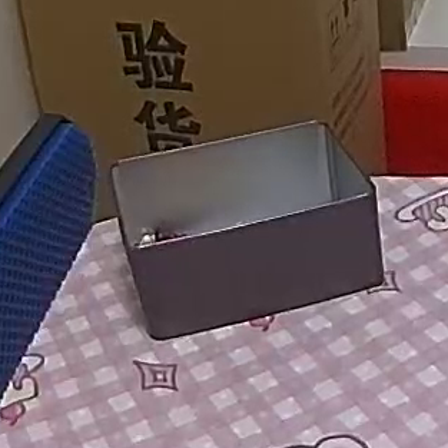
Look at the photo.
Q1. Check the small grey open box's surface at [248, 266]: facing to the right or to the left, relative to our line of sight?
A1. To the right

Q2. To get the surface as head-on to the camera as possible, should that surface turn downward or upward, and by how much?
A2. Turn it upward by 36 degrees

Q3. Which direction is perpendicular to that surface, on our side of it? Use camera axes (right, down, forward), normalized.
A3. x=0.22, y=0.54, z=-0.82

